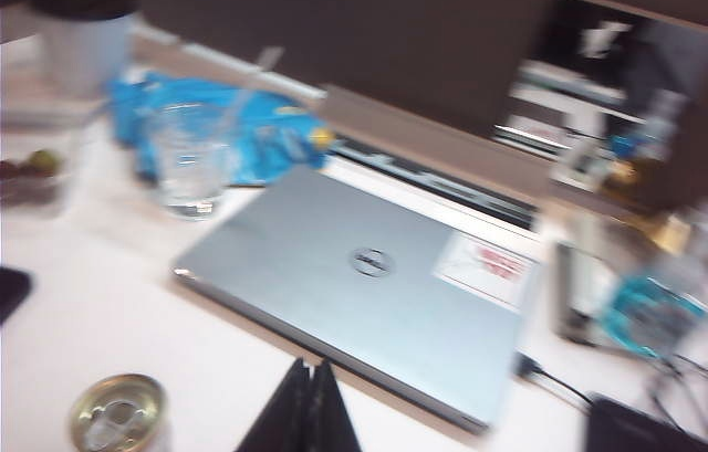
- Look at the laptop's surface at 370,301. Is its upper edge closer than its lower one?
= no
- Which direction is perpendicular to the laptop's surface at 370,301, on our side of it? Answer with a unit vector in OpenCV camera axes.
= x=0.15, y=-0.76, z=-0.63
